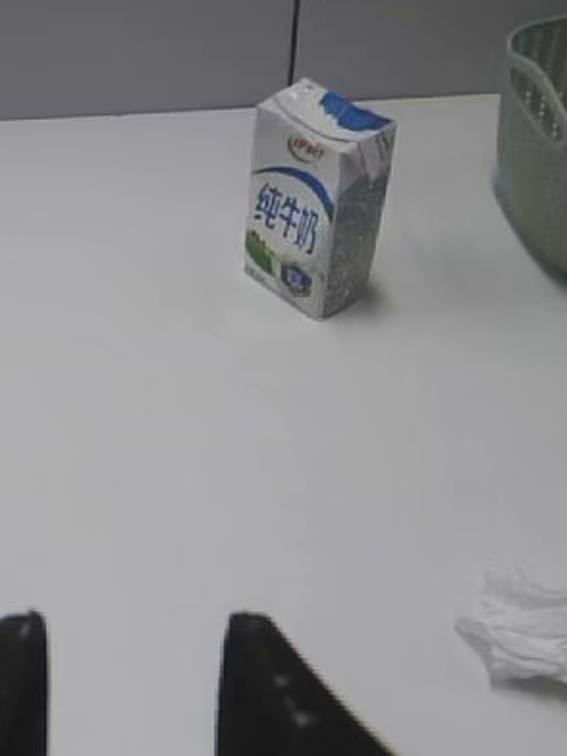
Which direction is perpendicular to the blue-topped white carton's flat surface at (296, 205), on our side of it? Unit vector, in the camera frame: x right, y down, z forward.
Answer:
(-0.71, 0.40, -0.58)
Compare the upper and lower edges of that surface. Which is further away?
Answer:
Lower.
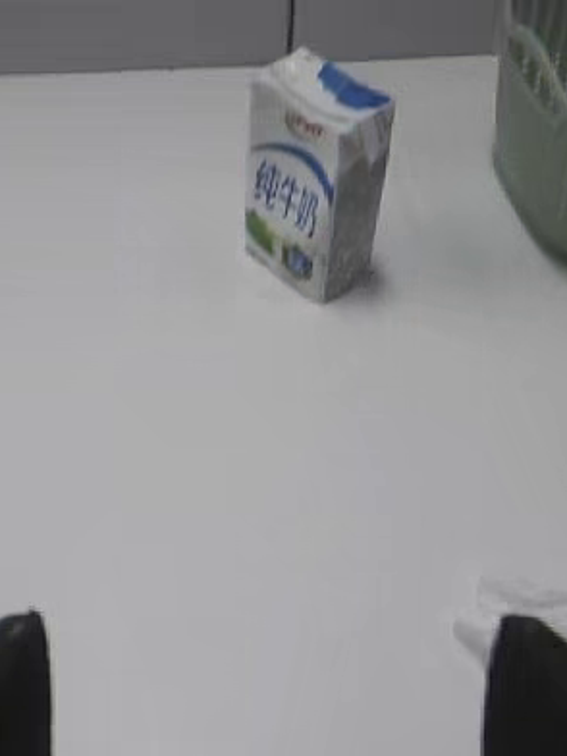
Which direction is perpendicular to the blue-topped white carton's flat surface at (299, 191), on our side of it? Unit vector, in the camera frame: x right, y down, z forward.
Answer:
(-0.70, 0.44, -0.55)
